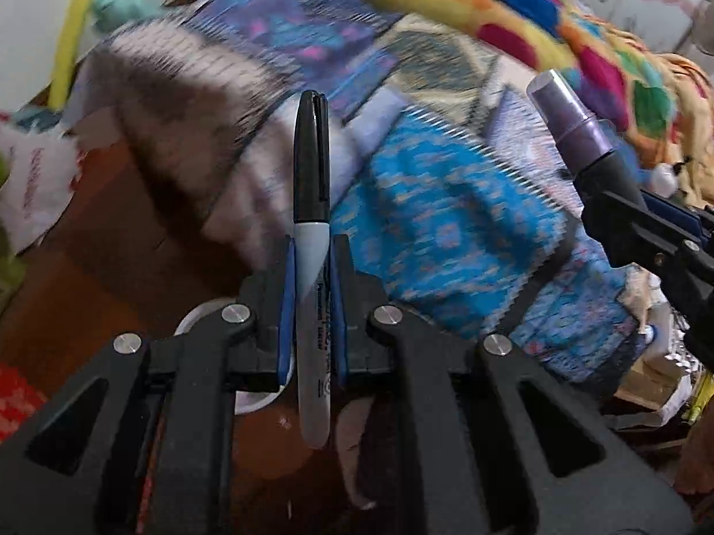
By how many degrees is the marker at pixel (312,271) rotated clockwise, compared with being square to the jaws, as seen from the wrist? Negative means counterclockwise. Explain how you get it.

Ends: upper (309,90); lower (315,448)
Axis, lower to upper (right, down, forward): (-0.03, -1.00, -0.04)
Fingers: (-0.12, -0.54, 0.83)
Result: -1

